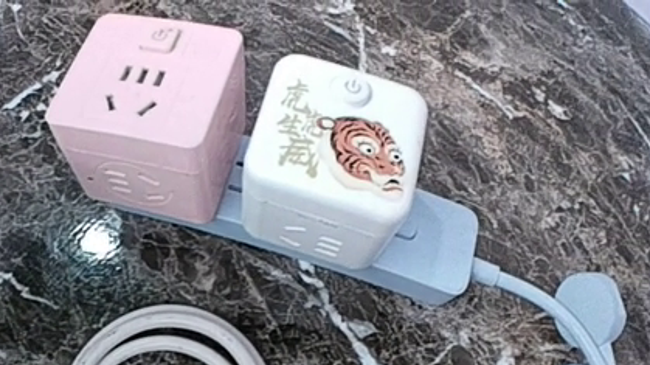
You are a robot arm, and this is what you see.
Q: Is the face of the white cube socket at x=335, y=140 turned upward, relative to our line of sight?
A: yes
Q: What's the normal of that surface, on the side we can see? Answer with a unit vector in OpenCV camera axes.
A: [0.15, -0.44, -0.89]
